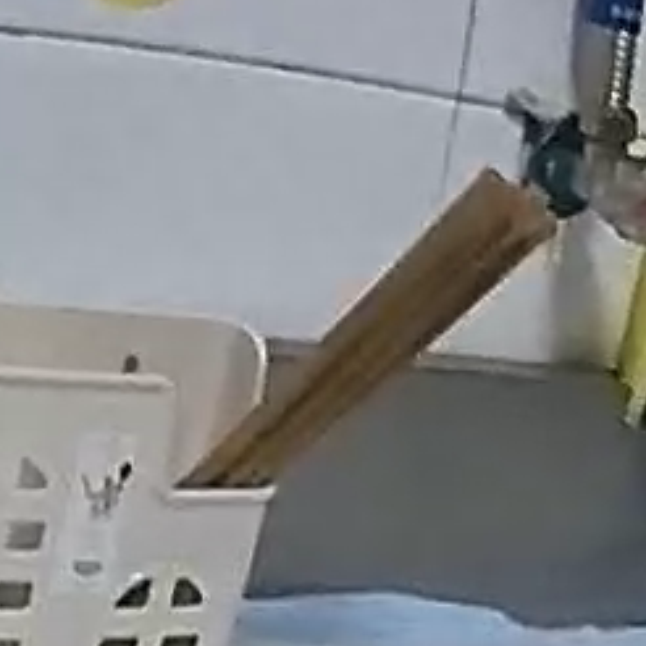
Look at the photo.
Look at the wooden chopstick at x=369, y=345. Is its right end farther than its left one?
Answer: no
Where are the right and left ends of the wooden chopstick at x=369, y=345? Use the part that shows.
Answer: x=532, y=188 and x=203, y=500
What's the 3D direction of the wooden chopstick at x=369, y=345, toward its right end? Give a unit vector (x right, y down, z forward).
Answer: (0.64, -0.61, -0.47)
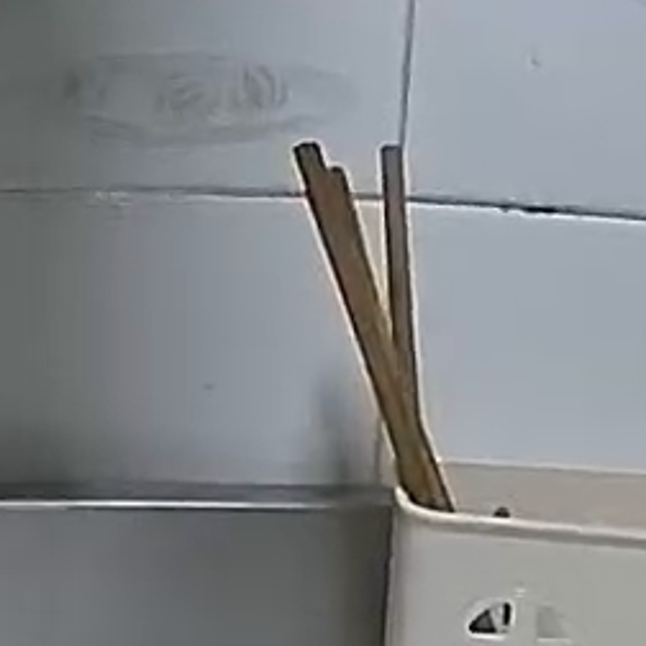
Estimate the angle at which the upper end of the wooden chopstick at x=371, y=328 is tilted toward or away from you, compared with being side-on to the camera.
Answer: toward me by 5 degrees
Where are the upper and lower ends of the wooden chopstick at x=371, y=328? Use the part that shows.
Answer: x=308, y=142 and x=433, y=515
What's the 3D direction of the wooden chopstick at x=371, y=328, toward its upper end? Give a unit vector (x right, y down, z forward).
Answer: (-0.32, -0.95, -0.07)
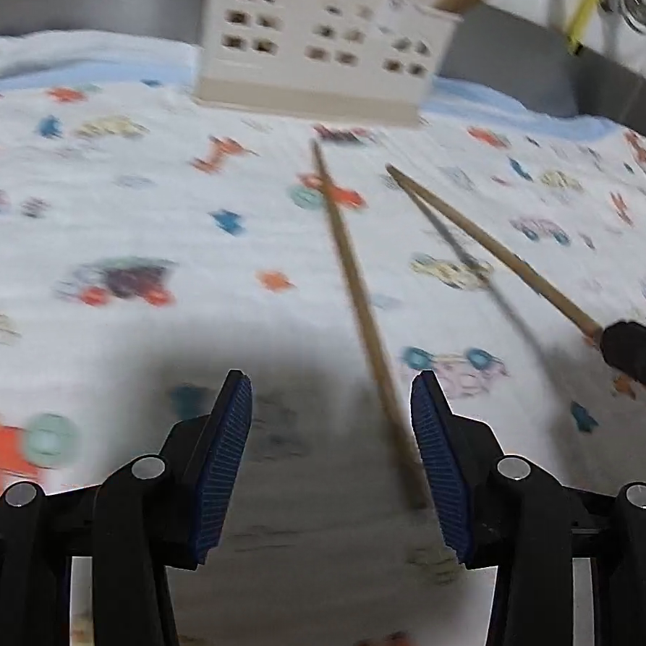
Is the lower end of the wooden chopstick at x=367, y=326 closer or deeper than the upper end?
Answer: closer
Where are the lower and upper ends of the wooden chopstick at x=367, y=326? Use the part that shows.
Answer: x=420, y=509 and x=312, y=142
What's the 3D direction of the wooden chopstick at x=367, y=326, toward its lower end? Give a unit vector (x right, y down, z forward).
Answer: (0.18, 0.80, -0.58)
